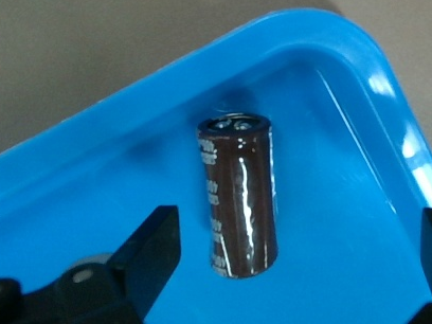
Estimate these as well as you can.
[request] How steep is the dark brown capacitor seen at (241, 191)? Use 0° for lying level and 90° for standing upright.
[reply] 0°
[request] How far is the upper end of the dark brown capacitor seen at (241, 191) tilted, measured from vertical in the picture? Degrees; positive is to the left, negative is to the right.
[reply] 3
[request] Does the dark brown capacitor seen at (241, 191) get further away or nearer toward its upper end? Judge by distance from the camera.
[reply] nearer
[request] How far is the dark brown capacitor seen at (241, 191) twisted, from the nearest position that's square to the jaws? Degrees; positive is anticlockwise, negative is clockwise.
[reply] 0
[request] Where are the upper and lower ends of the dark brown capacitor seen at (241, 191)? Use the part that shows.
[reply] (237, 113) and (246, 277)
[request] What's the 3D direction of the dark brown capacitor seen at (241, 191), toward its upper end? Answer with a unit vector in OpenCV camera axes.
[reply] x=-0.08, y=-0.93, z=-0.37
